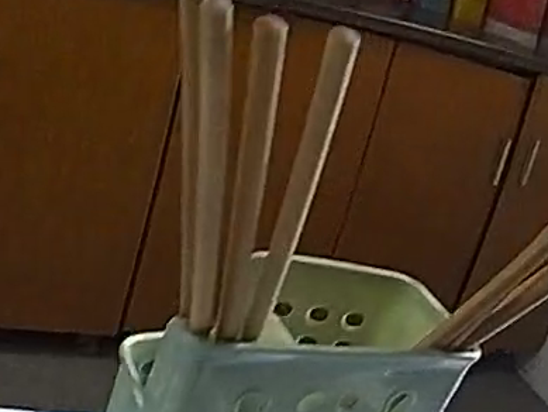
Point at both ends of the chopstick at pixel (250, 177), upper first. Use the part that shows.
(271, 14) and (221, 340)
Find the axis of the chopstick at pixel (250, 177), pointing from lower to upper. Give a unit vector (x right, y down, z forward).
(0.14, -0.67, -0.73)
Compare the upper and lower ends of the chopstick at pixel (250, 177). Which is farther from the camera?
lower
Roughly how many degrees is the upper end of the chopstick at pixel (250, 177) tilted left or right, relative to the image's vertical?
right by 9 degrees
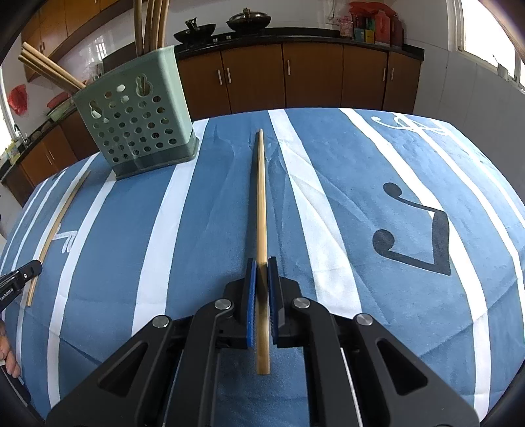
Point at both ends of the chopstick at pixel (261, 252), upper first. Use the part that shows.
(260, 129) and (262, 374)
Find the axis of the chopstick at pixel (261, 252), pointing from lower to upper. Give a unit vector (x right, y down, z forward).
(-0.01, -0.76, 0.65)
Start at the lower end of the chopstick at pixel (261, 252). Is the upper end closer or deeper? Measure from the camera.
deeper
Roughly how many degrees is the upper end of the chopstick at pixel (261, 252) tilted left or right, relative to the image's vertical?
0 degrees
